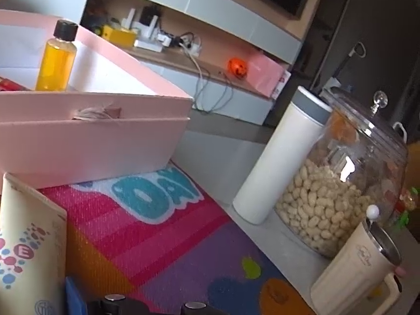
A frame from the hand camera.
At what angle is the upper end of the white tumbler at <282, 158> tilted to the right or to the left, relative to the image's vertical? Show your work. Ends: upper <316, 96>; lower <242, 218>
Result: Right by 31 degrees.
